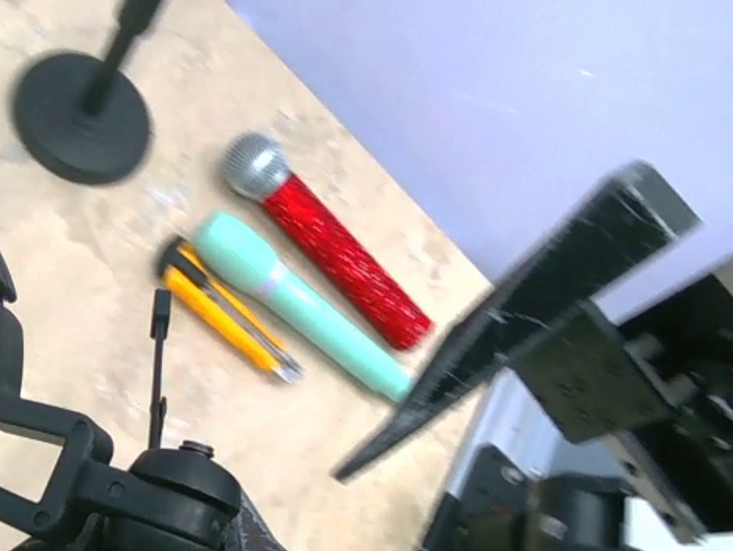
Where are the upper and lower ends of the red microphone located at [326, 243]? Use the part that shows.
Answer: [234, 143] and [417, 342]
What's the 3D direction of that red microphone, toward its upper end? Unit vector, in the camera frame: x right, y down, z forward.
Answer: [-0.64, -0.71, -0.30]
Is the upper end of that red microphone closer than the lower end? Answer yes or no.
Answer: Yes
